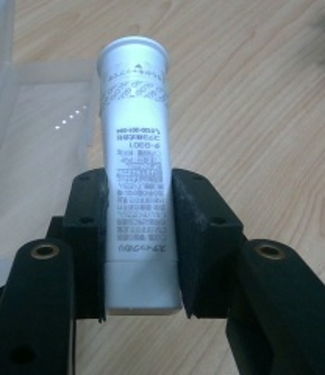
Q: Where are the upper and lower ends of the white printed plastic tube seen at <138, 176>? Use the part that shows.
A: <132, 36> and <144, 313>
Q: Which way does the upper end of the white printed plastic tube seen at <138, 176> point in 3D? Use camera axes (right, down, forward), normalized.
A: x=-0.06, y=-0.94, z=0.33
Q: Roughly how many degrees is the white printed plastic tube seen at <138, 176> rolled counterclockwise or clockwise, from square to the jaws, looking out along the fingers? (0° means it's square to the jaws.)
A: 1° CCW
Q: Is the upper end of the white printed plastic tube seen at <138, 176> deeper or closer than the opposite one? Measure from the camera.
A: Deeper
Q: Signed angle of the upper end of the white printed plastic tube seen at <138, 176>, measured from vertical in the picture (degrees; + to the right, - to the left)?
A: -2
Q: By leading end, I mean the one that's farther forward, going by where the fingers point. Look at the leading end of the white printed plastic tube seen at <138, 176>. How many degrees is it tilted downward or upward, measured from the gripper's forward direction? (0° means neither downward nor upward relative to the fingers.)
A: 53° up
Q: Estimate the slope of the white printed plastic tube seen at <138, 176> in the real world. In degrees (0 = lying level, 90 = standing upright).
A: 14°
